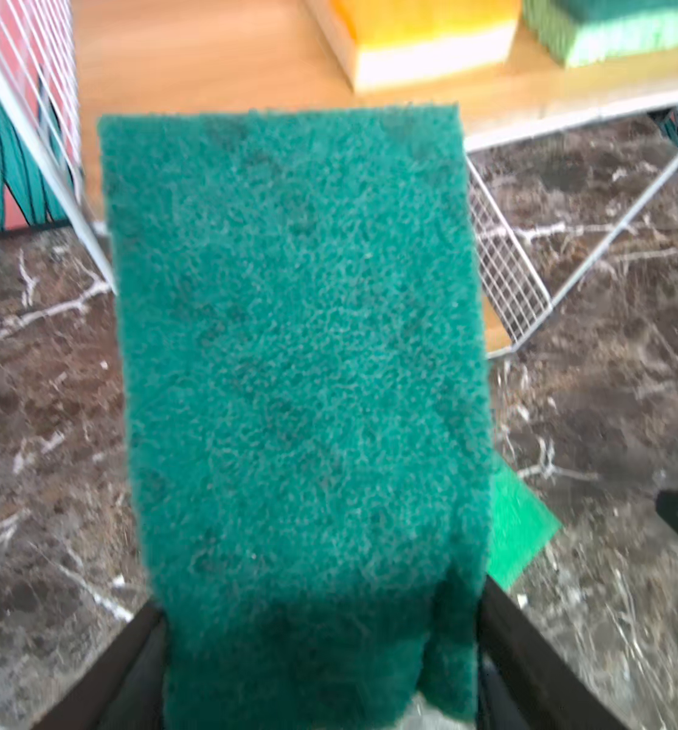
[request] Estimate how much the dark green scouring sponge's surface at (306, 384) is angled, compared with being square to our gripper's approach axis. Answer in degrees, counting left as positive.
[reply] -3
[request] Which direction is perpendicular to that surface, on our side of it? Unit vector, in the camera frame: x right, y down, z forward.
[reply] [0.10, 0.04, -0.99]
